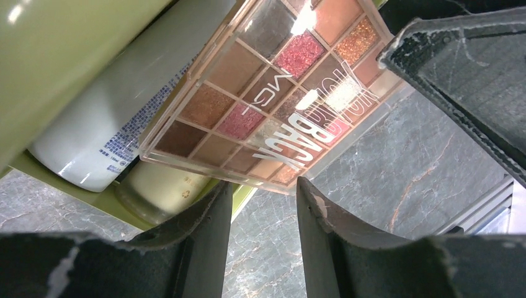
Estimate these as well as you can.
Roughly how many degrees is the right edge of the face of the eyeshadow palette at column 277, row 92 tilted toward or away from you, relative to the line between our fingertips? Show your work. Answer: Normal (right, down, forward): x=0.37, y=0.66, z=-0.65
Line between the fingertips: x=1.00, y=-0.01, z=-0.01
Result: 22° away from me
